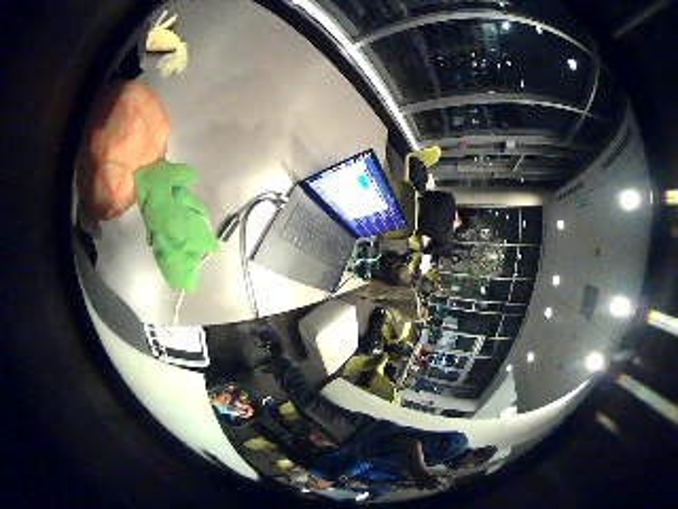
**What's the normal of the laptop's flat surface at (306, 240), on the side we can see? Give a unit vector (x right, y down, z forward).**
[0.75, 0.20, -0.63]

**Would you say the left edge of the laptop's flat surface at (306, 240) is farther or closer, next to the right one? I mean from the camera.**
Closer.

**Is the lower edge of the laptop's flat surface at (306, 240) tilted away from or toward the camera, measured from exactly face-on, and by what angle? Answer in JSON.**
{"direction": "away", "degrees": 11}

